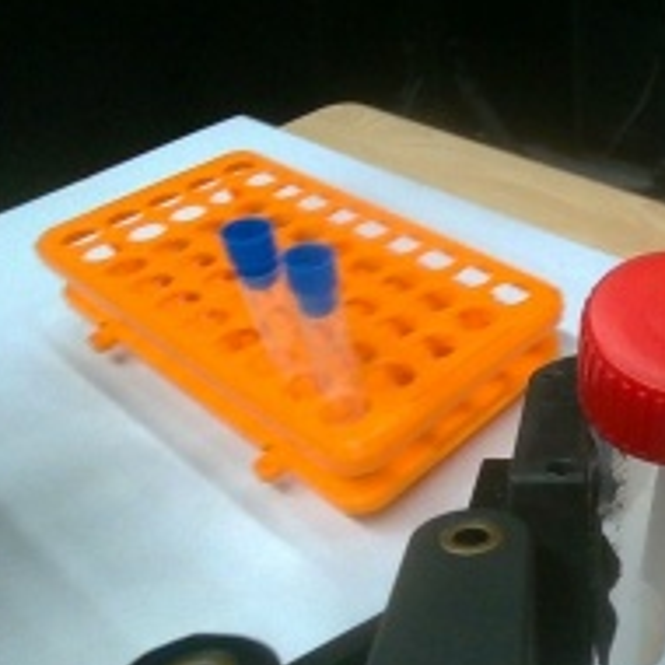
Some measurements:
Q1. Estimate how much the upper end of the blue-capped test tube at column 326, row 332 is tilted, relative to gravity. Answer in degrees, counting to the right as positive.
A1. 2

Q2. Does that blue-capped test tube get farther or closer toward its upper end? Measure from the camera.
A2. closer

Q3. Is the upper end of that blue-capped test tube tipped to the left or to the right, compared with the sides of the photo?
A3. to the left

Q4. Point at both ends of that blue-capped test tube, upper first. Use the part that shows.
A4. column 303, row 243 and column 348, row 419

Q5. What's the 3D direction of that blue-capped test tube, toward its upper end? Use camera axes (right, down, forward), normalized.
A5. x=-0.18, y=-0.76, z=-0.62

